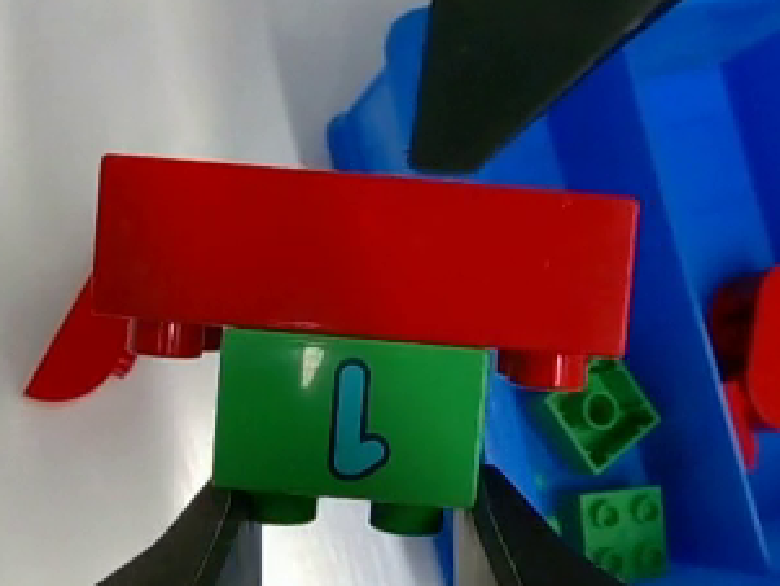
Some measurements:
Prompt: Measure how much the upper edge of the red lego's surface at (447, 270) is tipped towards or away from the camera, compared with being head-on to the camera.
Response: 2 degrees away from the camera

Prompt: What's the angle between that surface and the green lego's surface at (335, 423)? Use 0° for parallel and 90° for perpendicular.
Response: 2 degrees

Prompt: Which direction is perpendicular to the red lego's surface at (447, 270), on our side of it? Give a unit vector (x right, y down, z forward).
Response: x=-0.01, y=-0.01, z=-1.00

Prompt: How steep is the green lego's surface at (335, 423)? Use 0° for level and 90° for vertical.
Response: 21 degrees

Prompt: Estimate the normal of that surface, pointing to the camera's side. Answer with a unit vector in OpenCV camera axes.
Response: x=0.01, y=0.02, z=-1.00

